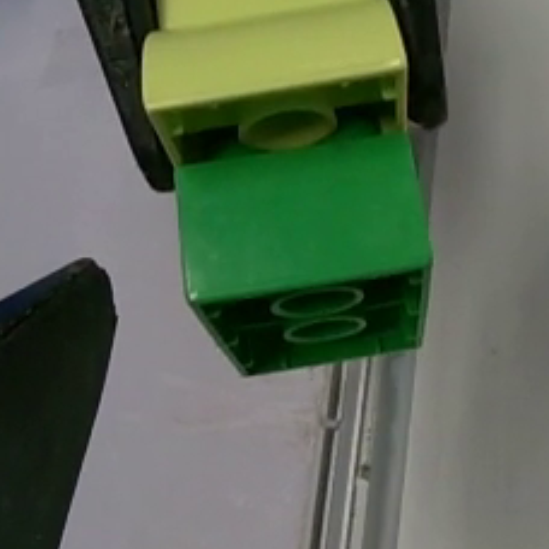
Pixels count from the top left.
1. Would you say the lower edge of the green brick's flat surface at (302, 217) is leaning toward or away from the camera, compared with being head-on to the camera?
toward the camera
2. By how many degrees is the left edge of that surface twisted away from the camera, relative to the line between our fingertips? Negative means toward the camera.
3
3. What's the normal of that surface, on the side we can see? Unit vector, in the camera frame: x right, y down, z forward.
x=-0.16, y=-0.35, z=-0.92
